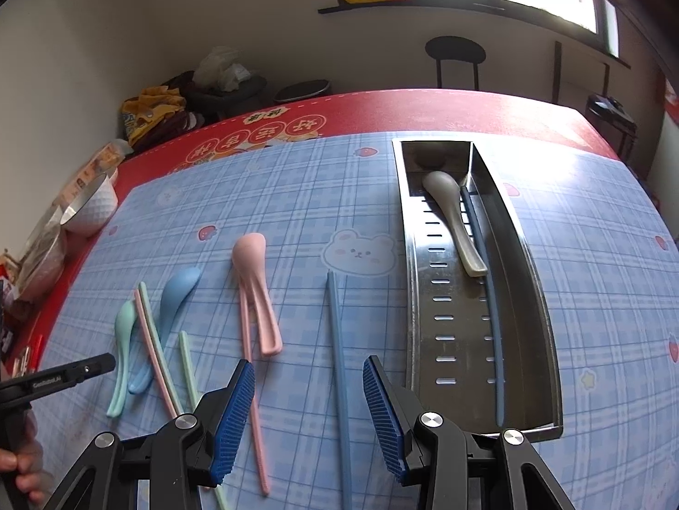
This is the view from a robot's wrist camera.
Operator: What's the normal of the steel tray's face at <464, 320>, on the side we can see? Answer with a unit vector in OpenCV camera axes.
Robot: [-0.21, -0.62, -0.75]
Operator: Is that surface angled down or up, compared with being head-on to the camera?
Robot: up
